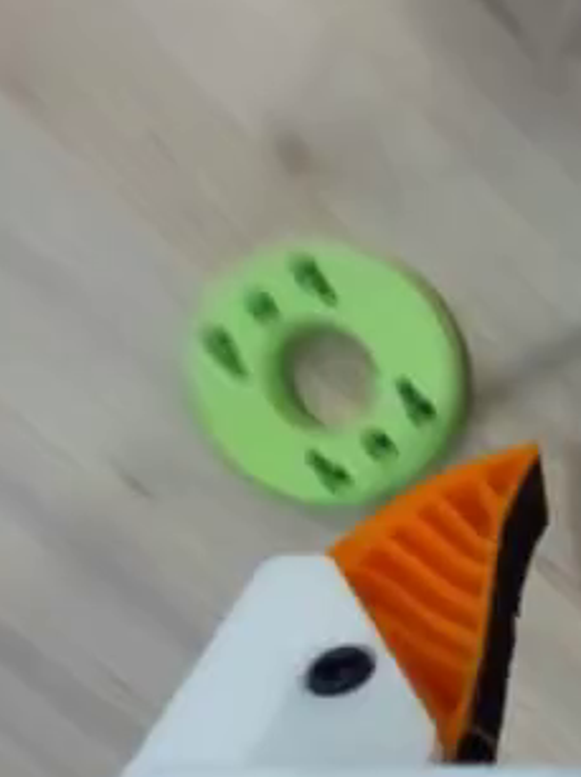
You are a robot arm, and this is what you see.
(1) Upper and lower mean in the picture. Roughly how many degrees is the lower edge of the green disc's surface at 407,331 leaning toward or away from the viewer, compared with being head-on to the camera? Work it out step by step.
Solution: Normal (right, down, forward): (-0.36, 0.12, -0.92)
Result: away by 4°
